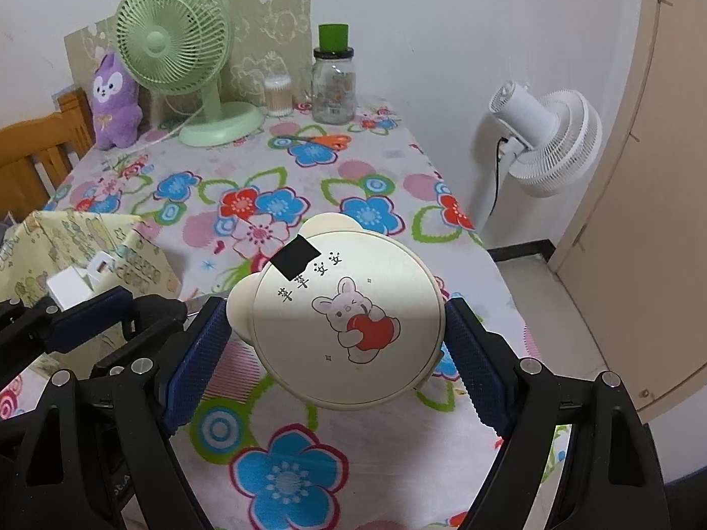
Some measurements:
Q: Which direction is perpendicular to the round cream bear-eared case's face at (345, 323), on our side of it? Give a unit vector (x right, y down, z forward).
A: (0.06, -0.48, -0.87)
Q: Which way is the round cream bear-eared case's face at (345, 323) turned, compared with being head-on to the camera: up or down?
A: Up.
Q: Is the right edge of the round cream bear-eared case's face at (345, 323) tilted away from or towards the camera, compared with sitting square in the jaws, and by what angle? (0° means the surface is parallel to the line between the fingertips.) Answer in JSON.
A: {"direction": "none", "degrees": 0}
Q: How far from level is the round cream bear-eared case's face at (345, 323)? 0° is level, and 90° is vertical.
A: 11 degrees.
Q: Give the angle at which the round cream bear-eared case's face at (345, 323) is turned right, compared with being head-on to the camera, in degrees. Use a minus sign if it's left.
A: 2
